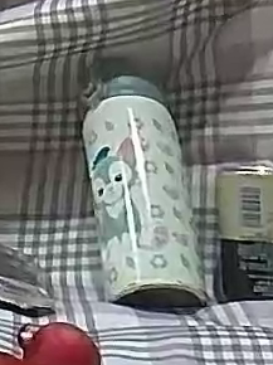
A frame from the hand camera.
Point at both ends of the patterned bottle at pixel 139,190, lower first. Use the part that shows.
158,311 and 116,70
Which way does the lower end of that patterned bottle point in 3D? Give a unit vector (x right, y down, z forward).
x=0.11, y=0.82, z=-0.57
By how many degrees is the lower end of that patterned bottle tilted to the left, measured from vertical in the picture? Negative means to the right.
-10
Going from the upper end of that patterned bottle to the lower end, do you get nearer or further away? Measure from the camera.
Nearer.
